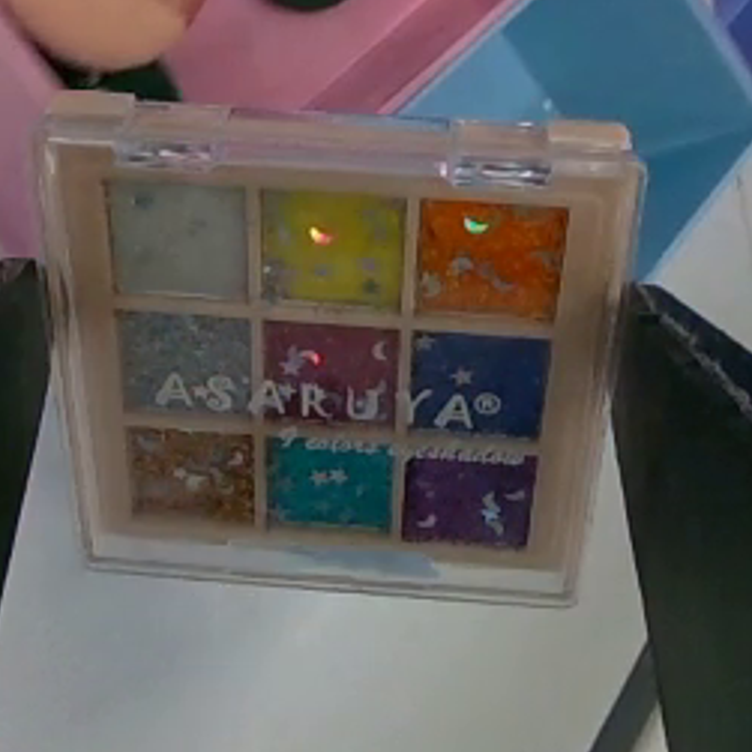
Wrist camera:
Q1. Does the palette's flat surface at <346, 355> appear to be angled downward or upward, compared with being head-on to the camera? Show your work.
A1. Normal (right, down, forward): (-0.07, 0.53, -0.85)
Result: Down.

